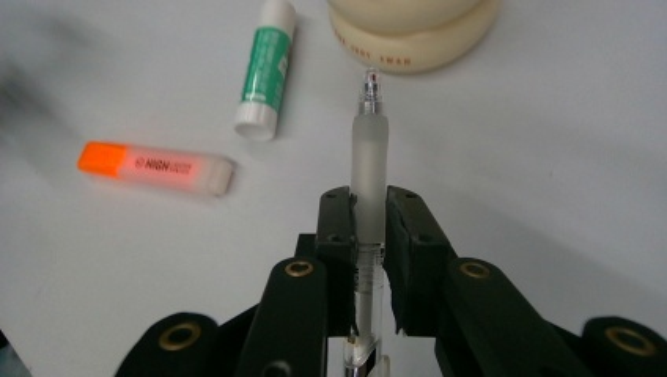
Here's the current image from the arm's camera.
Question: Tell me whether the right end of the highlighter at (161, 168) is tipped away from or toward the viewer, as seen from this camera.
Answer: toward

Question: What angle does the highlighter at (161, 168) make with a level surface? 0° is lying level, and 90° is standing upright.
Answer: 0 degrees

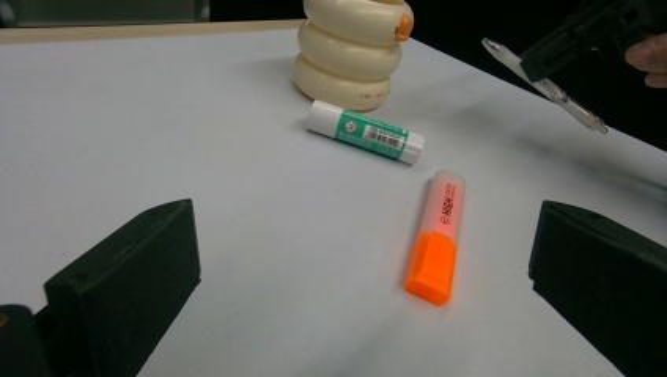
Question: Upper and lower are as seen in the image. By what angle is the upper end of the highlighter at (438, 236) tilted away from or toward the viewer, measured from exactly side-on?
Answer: 50 degrees away

